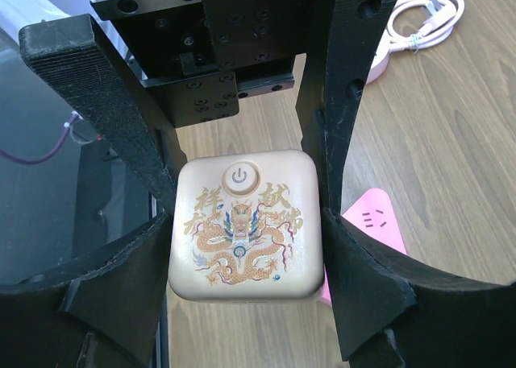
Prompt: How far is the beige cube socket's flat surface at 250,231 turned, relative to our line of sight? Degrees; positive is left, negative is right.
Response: 12

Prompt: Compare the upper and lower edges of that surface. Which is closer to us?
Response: lower

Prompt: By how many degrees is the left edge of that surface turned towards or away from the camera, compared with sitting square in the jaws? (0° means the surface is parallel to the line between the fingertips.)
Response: away by 9°

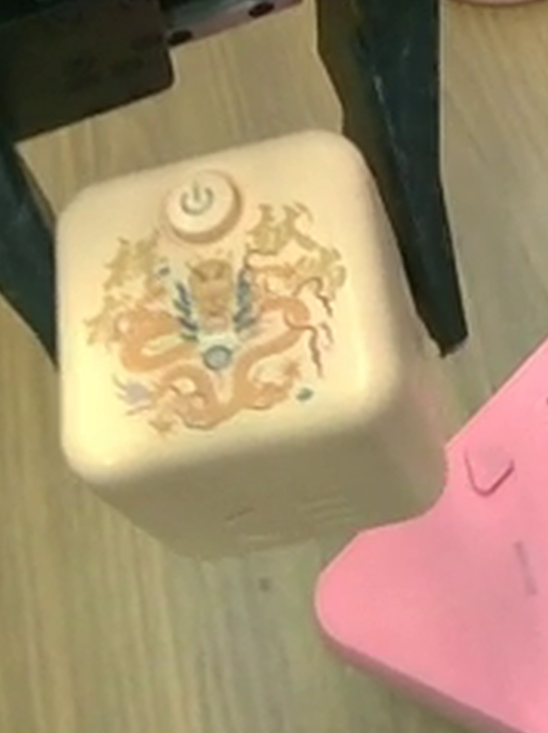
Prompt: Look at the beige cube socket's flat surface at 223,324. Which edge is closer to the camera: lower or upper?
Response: lower

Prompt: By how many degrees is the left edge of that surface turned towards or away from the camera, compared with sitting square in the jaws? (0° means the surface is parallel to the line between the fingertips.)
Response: away by 11°

